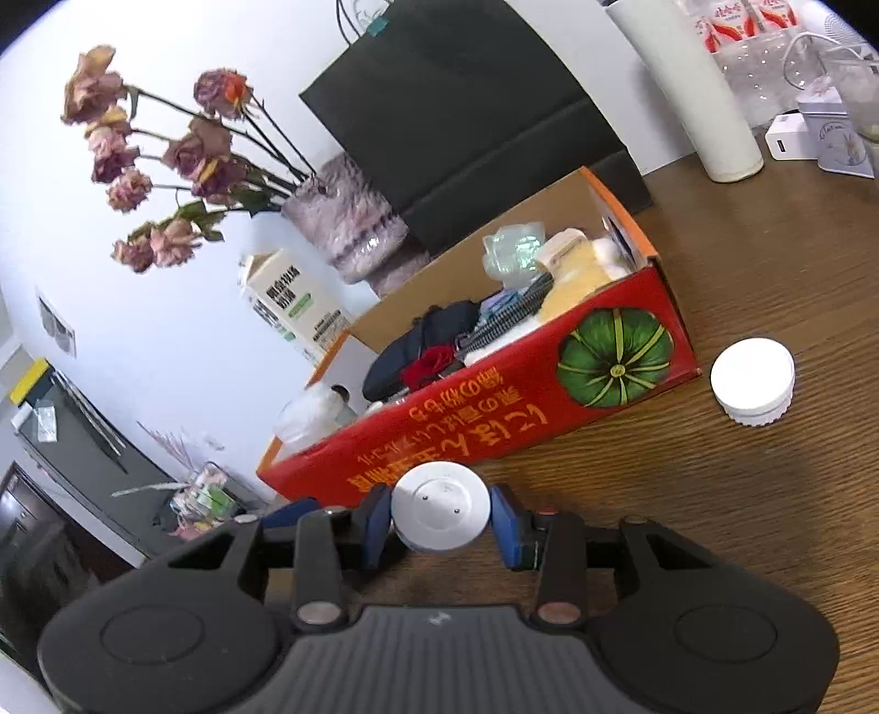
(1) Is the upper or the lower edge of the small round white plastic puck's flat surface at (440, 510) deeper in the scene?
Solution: upper
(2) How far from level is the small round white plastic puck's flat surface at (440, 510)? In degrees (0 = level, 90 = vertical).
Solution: 40 degrees
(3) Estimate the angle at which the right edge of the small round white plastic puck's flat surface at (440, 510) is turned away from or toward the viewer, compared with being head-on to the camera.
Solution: 4 degrees toward
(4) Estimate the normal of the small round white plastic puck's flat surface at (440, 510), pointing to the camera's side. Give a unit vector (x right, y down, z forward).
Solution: x=-0.07, y=-0.61, z=-0.79
